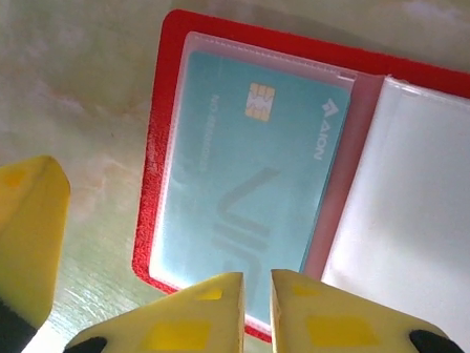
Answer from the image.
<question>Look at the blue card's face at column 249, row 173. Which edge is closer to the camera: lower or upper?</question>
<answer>The upper edge</answer>
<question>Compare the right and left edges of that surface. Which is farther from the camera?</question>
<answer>The left edge</answer>
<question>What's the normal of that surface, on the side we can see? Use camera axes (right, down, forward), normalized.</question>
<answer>[-0.46, 0.26, -0.85]</answer>
